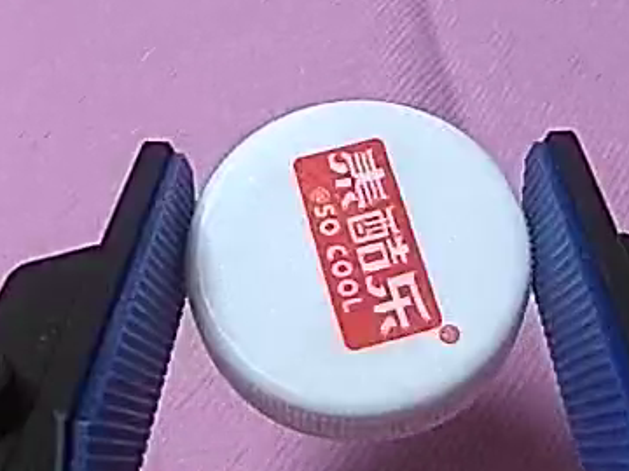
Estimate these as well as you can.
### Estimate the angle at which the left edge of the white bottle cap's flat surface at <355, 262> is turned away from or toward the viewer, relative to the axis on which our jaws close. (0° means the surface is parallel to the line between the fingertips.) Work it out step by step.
Normal (right, down, forward): x=-0.07, y=-0.36, z=-0.93
Line between the fingertips: x=1.00, y=0.01, z=-0.03
Result: away from the viewer by 2 degrees

